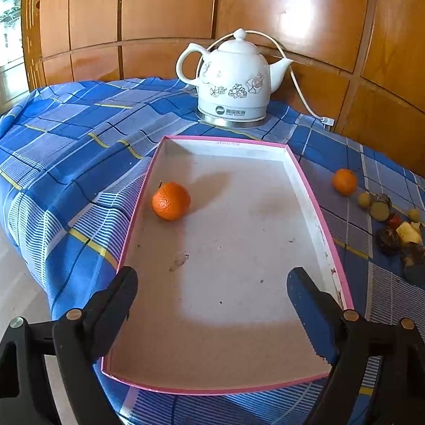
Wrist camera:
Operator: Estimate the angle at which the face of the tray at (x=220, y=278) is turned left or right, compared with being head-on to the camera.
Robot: right by 7°
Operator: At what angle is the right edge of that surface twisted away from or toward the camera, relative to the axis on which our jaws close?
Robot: away by 3°
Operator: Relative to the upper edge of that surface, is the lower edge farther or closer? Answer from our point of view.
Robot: closer
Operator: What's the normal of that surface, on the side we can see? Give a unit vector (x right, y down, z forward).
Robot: [0.08, -0.68, -0.73]
